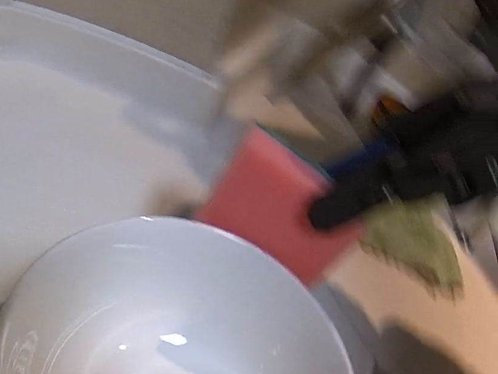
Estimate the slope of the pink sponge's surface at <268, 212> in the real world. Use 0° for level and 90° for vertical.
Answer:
83°
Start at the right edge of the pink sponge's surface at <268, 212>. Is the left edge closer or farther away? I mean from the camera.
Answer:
farther away
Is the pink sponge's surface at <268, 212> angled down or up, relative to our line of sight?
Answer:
down
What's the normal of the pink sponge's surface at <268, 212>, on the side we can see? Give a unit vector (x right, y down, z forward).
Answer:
[-0.27, 0.33, -0.91]
